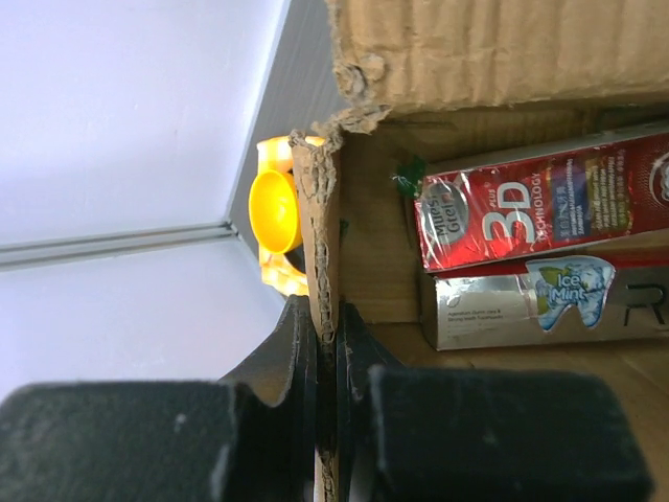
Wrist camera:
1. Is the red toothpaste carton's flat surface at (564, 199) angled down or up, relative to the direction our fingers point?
up
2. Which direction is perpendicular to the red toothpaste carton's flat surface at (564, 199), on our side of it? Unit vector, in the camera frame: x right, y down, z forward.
x=-0.01, y=0.23, z=-0.97
